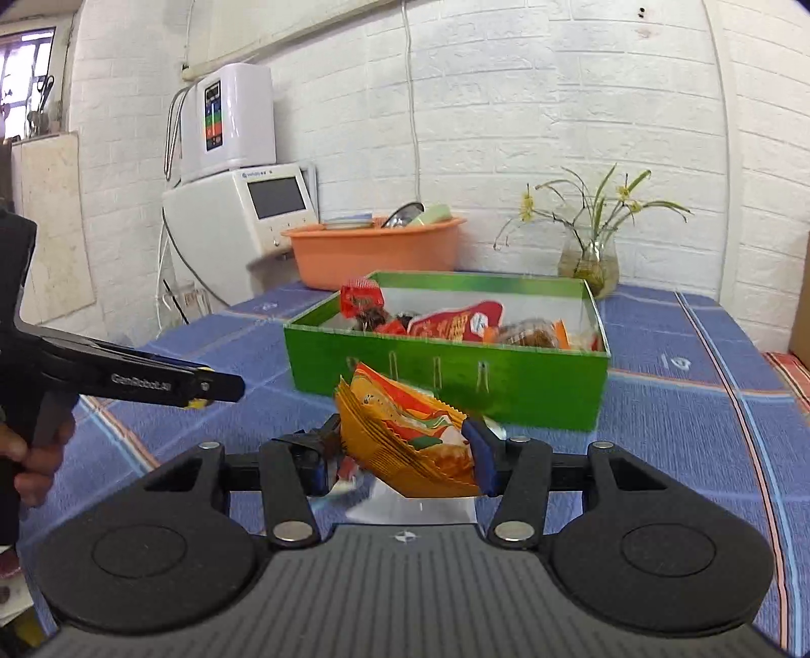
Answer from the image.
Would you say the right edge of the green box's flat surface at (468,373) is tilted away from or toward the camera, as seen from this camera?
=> Toward
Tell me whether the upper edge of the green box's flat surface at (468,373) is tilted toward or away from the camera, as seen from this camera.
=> Toward
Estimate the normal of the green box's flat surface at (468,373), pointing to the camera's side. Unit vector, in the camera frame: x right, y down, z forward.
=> x=-0.35, y=0.39, z=-0.85
